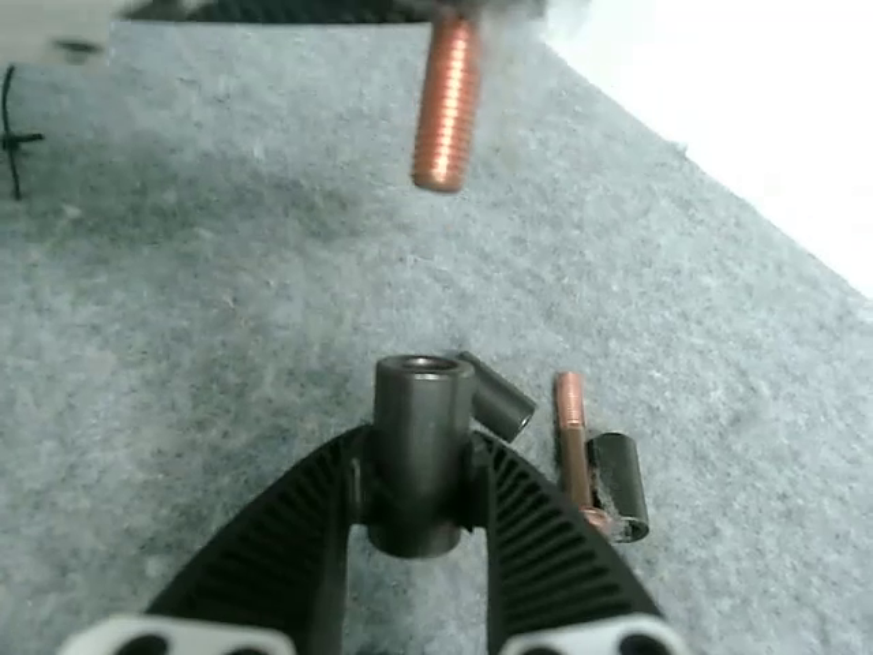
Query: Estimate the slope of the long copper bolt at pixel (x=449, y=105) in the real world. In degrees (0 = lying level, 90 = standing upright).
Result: 44°
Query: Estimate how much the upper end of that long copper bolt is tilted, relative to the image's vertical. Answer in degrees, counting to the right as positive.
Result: 6
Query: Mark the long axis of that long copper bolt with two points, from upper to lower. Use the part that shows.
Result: (x=459, y=10) and (x=440, y=191)
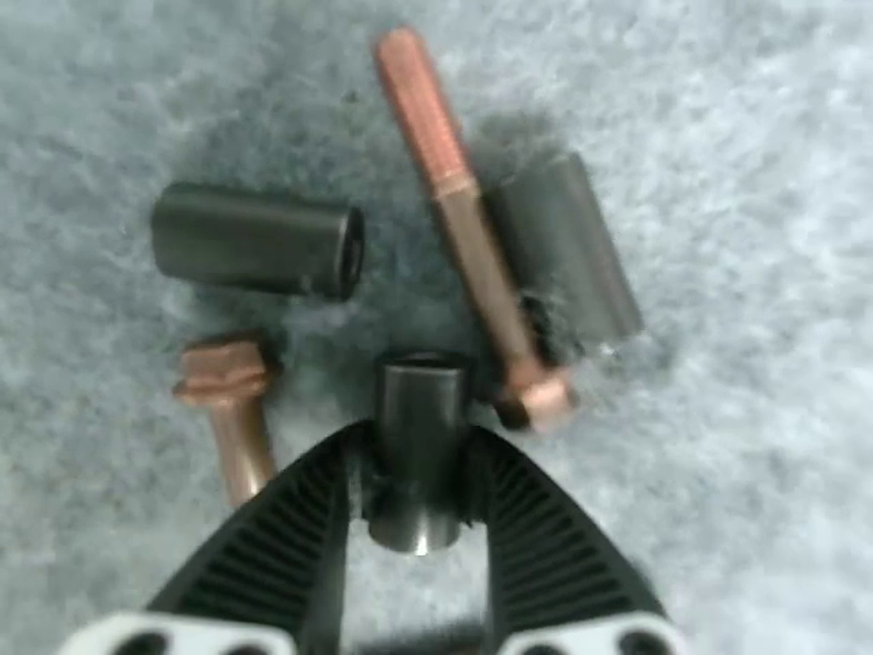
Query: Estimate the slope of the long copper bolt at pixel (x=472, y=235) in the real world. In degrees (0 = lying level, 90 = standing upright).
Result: 6°
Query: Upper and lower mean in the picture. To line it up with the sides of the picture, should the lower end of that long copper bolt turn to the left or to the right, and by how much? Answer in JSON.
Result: {"turn": "left", "degrees": 22}
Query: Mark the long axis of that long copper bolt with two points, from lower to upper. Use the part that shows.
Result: (x=546, y=420) and (x=391, y=31)
